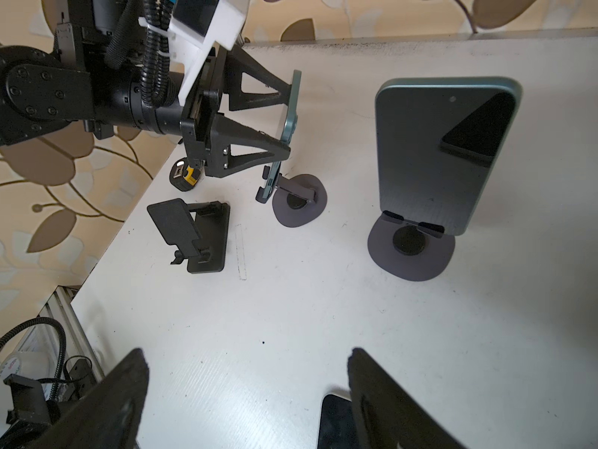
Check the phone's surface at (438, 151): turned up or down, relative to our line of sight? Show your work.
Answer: Normal (right, down, forward): x=-0.48, y=0.81, z=-0.33
Result: Down
